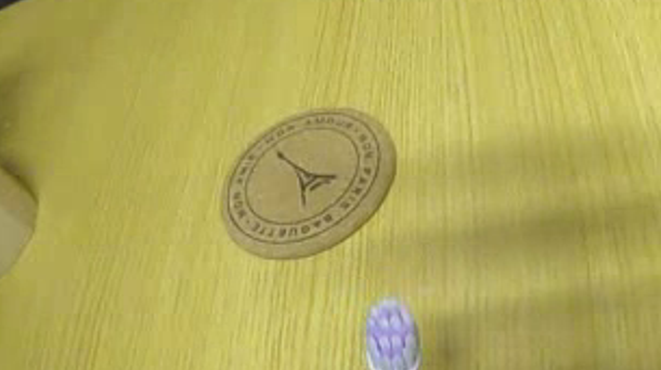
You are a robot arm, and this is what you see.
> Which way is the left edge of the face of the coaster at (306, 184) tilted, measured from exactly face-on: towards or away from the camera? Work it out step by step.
Normal (right, down, forward): [-0.37, -0.57, -0.73]
Result: away from the camera
